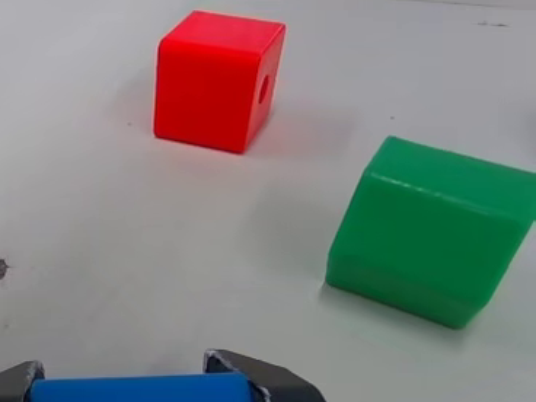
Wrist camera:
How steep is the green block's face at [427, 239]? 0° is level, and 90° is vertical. 76°.
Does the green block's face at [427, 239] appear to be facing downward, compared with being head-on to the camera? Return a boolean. True
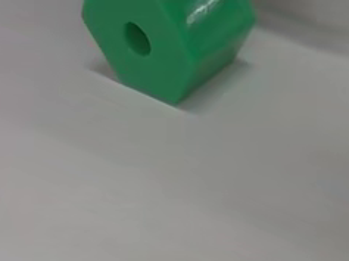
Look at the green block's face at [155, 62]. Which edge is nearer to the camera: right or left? The right edge.
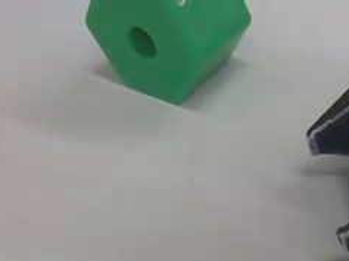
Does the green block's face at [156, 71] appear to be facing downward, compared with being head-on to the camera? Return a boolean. True
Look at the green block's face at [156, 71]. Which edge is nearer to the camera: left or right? The right edge.
